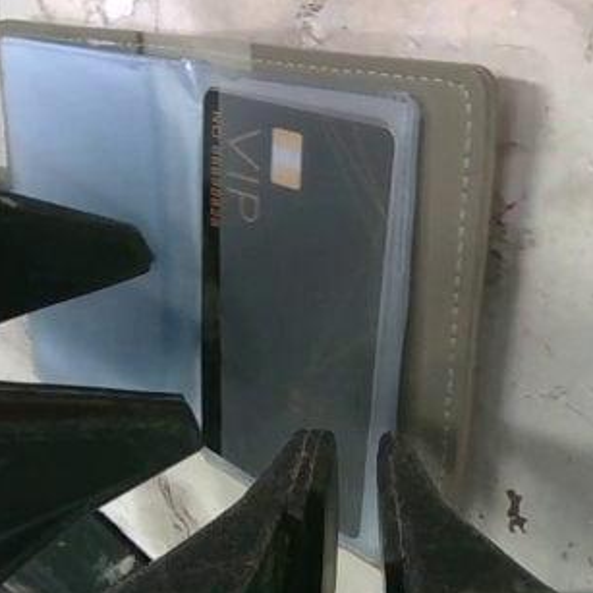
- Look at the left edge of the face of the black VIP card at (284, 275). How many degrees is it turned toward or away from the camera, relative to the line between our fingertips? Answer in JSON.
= {"direction": "away", "degrees": 38}
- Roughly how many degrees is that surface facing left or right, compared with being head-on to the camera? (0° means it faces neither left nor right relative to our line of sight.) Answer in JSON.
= {"direction": "left", "degrees": 46}
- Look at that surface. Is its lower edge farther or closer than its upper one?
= Farther.
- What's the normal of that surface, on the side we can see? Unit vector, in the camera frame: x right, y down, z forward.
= (-0.70, 0.19, -0.69)
